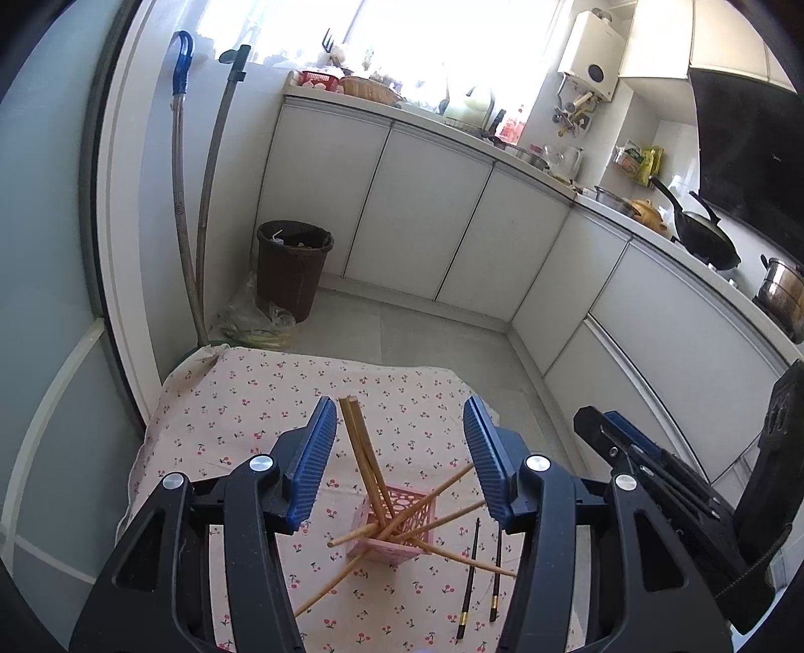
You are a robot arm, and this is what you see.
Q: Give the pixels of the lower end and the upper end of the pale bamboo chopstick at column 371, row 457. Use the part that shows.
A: column 395, row 517 and column 350, row 395
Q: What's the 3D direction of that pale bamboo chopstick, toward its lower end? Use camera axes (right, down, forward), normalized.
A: x=0.18, y=0.91, z=0.38
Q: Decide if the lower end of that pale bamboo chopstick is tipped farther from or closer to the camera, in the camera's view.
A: Farther from the camera.
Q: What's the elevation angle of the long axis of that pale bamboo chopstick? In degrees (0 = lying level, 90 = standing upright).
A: 59 degrees.
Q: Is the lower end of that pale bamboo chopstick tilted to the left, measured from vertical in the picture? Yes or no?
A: No.
